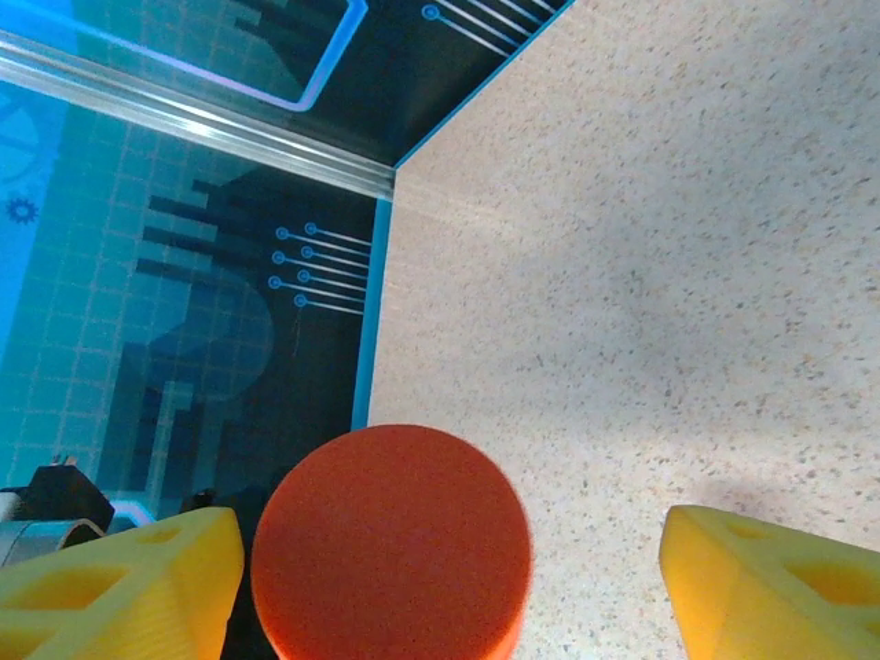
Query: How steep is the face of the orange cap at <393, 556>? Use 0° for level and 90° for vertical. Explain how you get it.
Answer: Normal (right, down, forward): x=-0.06, y=-0.60, z=-0.80
Up: x=-0.87, y=-0.18, z=-0.46
Result: 58°
